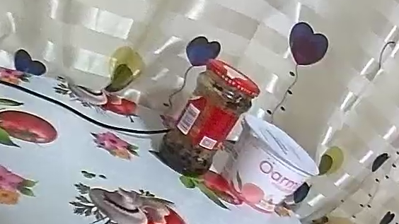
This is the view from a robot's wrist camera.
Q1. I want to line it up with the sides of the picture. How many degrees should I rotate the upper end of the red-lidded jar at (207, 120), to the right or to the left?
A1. turn it to the left by 33 degrees

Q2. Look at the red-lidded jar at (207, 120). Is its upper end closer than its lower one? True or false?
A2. true

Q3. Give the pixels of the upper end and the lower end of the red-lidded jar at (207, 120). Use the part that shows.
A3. (239, 71) and (175, 170)

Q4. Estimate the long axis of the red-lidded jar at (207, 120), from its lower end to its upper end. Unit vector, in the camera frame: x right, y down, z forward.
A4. x=0.51, y=-0.82, z=-0.26

